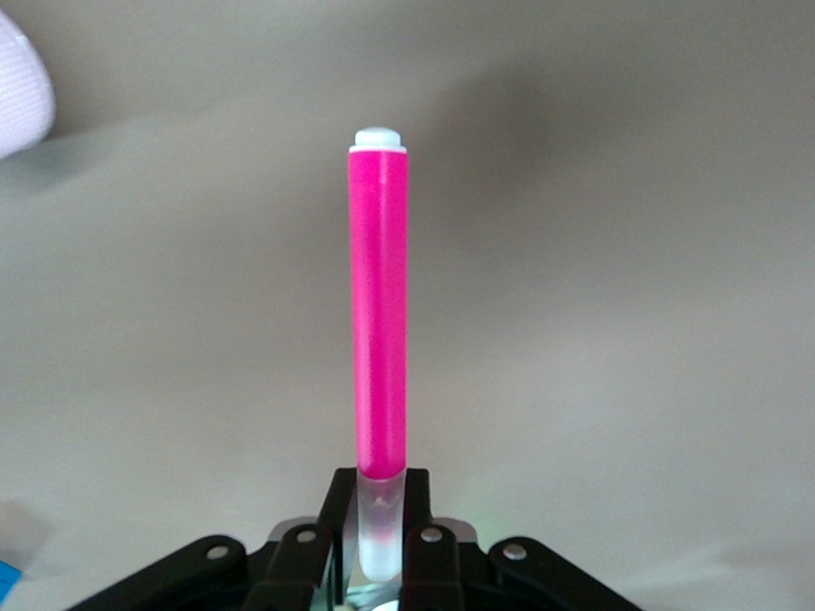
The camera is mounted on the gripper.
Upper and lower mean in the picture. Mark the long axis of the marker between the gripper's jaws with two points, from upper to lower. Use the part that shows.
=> <376, 127> and <383, 580>
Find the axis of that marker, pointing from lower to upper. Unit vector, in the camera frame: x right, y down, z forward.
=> [0.00, -0.96, -0.27]
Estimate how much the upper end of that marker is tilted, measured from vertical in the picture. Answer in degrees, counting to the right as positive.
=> -1
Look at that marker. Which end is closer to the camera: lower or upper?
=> The upper end.
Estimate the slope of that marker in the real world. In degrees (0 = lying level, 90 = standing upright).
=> 22 degrees.
